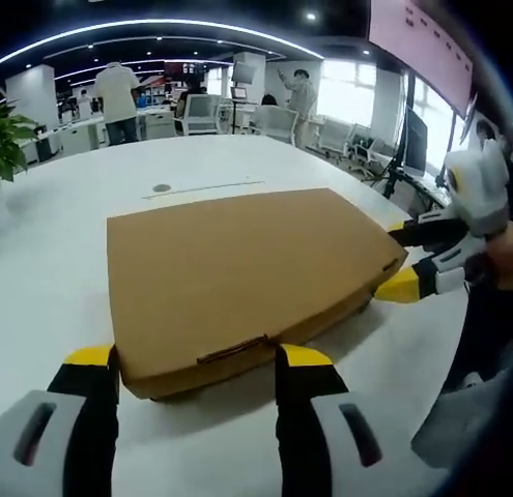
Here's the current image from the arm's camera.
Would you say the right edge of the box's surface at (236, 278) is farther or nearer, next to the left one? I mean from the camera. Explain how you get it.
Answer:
Normal (right, down, forward): [0.18, -0.75, -0.64]
Result: Farther
